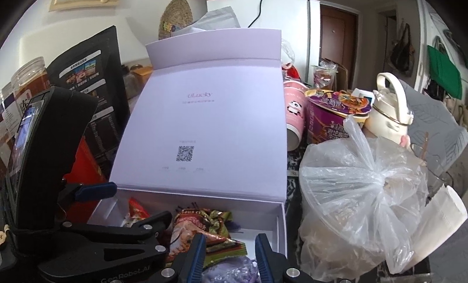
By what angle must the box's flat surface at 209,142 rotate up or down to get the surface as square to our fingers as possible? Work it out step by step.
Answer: Normal (right, down, forward): (-0.12, -0.49, -0.87)
Fingers: (-0.02, 0.01, 1.00)
Result: Turn it down by 29 degrees.
